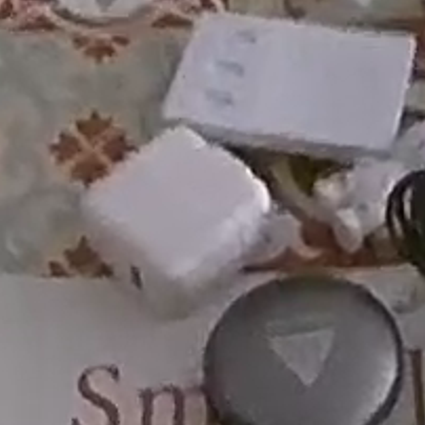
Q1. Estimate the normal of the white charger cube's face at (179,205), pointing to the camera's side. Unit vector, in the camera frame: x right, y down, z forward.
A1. [-0.05, -0.52, -0.85]

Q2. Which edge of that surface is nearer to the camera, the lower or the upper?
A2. Lower.

